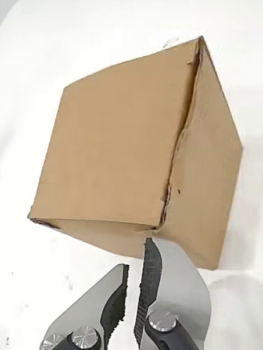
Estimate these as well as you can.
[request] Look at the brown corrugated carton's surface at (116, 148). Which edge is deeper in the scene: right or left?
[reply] left
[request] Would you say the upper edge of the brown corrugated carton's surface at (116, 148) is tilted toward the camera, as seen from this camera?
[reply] no
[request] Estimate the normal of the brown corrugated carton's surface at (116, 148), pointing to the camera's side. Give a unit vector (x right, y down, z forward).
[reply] (-0.52, -0.41, -0.75)
